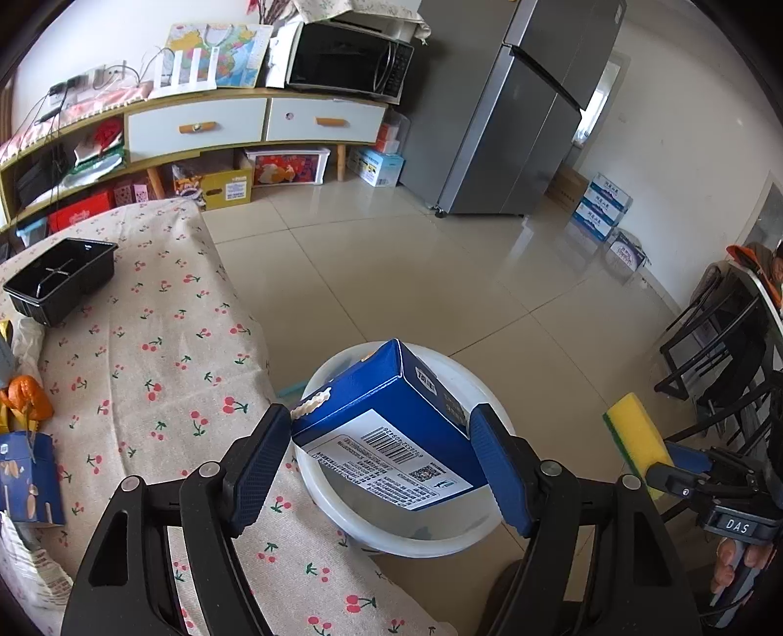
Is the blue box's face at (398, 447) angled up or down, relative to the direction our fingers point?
Down.

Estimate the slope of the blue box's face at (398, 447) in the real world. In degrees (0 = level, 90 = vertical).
72 deg.

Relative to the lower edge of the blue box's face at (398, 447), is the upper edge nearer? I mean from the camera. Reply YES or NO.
YES

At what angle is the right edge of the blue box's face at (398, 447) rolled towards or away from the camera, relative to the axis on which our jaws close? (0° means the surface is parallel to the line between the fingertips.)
Towards the camera by 2 deg.

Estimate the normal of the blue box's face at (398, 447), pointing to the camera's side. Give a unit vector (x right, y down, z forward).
x=0.01, y=0.47, z=-0.88

